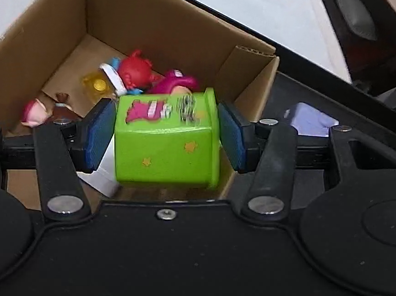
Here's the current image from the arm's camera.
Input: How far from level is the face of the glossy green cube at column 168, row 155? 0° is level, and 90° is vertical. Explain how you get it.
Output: Normal (right, down, forward): x=0.01, y=0.29, z=-0.96
Up: x=0.28, y=-0.22, z=-0.93
Result: 33 deg
